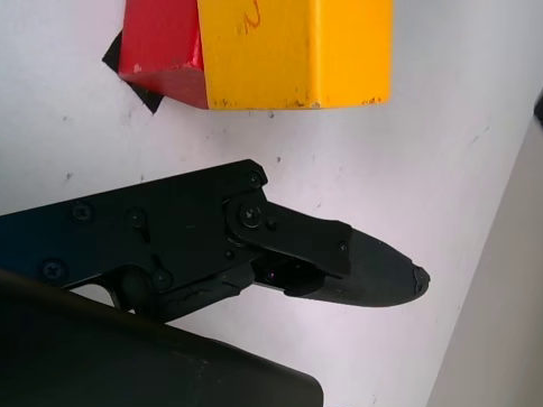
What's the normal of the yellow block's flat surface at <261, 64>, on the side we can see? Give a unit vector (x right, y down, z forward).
(-0.65, 0.21, -0.73)
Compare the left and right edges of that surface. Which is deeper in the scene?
left
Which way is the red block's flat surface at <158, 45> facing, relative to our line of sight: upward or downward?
up
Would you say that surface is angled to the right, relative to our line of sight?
no
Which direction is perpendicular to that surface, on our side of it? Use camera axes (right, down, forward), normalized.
(-0.64, -0.11, -0.76)
